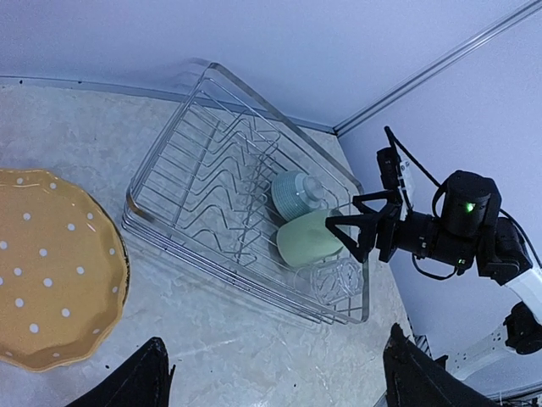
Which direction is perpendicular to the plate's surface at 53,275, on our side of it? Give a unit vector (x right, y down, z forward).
[0.72, -0.48, -0.50]
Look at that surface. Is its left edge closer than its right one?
Yes
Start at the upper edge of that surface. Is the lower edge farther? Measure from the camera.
No
